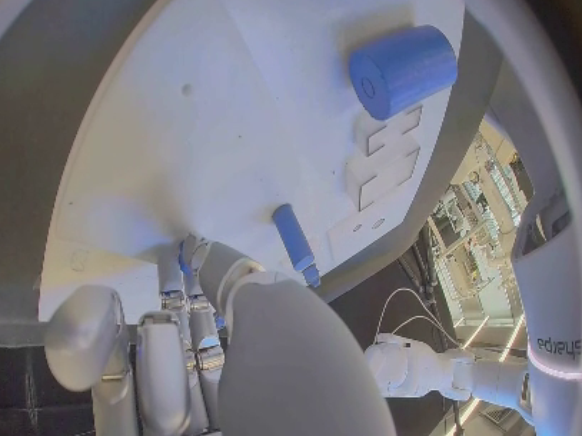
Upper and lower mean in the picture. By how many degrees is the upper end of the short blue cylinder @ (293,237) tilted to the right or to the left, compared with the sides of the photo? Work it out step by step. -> Ends: upper (280,207); lower (307,267)
Result: 24° to the left.
